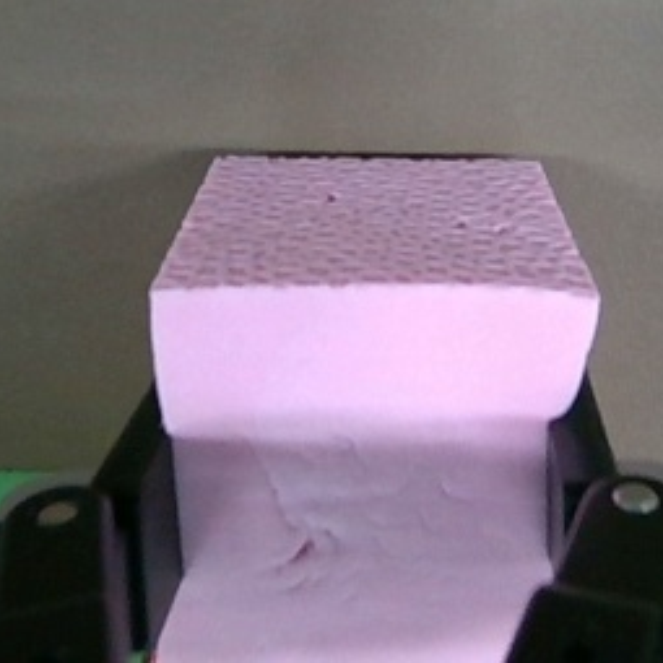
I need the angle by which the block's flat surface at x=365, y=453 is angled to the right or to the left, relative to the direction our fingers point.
To the right by 2°
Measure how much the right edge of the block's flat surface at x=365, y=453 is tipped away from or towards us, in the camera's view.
Towards us by 1°
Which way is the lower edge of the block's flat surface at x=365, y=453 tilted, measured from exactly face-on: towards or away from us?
Away from us
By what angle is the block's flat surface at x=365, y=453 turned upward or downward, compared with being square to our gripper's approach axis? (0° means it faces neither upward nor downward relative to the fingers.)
Downward by 3°
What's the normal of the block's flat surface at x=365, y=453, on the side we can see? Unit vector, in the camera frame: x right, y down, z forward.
x=-0.05, y=0.44, z=-0.90
